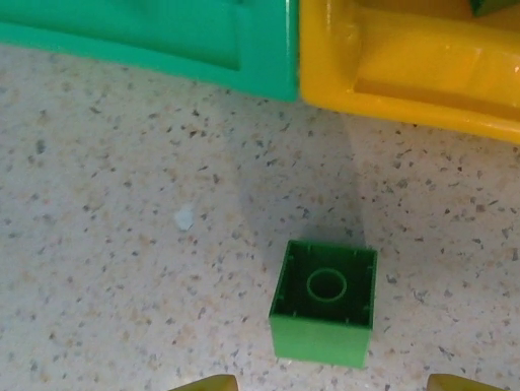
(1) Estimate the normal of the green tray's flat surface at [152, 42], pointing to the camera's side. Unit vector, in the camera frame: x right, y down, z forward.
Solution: (-0.33, 0.65, -0.69)
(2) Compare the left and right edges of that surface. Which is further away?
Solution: Left.
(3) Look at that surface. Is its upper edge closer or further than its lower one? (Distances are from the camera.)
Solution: Closer.
